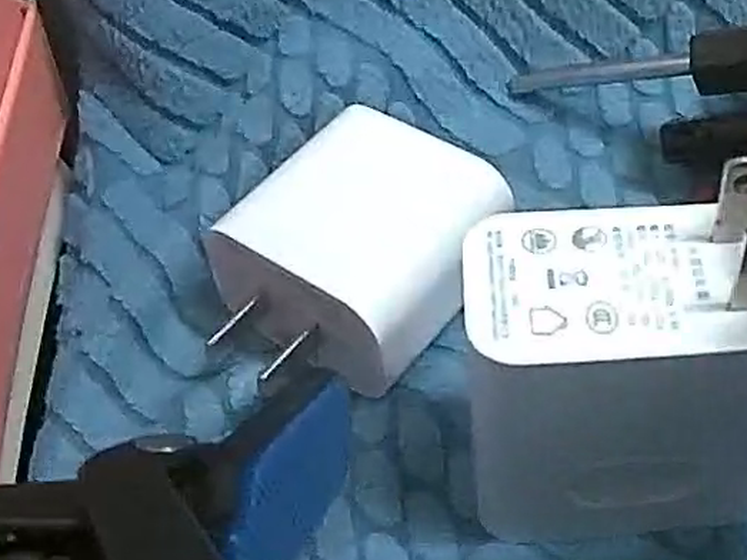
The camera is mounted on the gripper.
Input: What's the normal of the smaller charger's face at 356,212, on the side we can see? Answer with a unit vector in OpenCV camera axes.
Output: [-0.07, -0.61, -0.79]
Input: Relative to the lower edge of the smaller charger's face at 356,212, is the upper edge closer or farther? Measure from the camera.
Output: Farther.
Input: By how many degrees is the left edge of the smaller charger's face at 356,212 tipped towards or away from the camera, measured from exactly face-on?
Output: Away by 6°.
